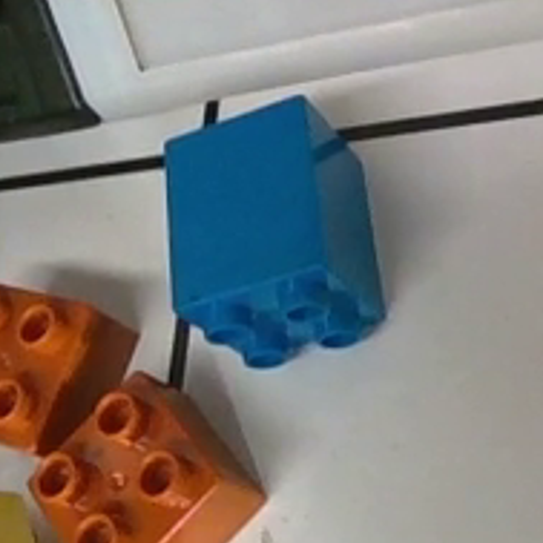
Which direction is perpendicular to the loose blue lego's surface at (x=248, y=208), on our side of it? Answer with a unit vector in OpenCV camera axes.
(-0.43, -0.36, -0.83)

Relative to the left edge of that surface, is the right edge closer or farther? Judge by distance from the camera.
Closer

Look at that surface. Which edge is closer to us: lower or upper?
The lower edge

